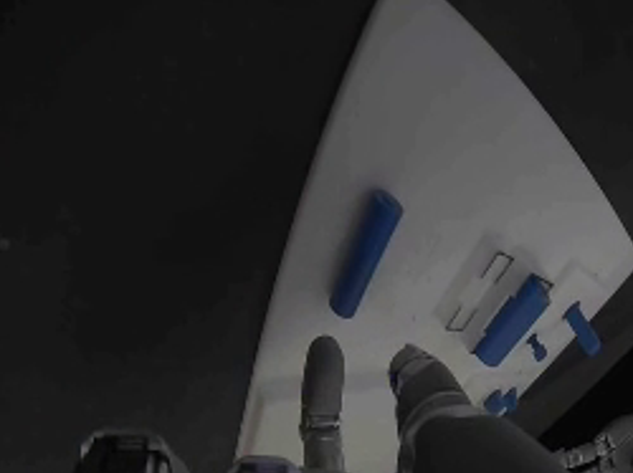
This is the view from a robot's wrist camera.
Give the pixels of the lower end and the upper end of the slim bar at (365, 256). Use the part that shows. (340, 315) and (391, 196)
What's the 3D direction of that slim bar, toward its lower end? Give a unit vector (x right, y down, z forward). (-0.34, 0.82, 0.45)
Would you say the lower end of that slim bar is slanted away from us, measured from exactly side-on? Yes
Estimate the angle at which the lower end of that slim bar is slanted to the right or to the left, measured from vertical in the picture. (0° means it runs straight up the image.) 23 deg to the left
